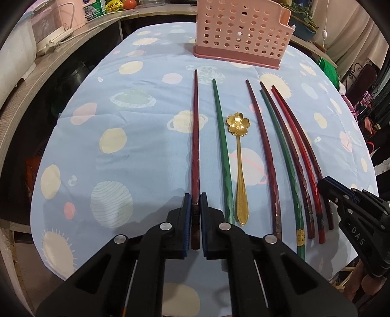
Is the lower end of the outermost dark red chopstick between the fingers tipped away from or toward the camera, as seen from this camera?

toward the camera

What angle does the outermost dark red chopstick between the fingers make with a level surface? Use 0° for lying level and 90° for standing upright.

2°

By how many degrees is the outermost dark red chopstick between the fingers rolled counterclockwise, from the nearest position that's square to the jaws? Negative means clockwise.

0

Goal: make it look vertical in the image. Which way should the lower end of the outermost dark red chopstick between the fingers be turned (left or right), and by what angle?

0°

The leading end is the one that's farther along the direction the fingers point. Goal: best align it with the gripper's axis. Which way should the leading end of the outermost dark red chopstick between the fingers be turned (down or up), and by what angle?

turn it down by 48°

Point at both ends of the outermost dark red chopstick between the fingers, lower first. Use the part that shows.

(x=195, y=249) and (x=195, y=69)

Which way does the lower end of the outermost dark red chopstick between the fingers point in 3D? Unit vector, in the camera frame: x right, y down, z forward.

(-0.01, 0.90, -0.44)

